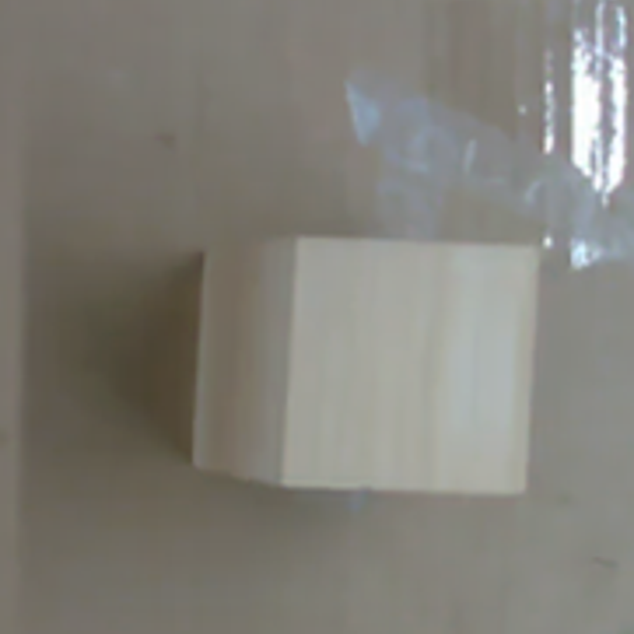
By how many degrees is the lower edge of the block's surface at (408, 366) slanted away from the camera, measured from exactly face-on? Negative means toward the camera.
0
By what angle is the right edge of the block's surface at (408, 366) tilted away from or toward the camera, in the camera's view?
away by 27 deg
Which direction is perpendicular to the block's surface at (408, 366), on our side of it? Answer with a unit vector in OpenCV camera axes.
[0.41, -0.03, -0.91]
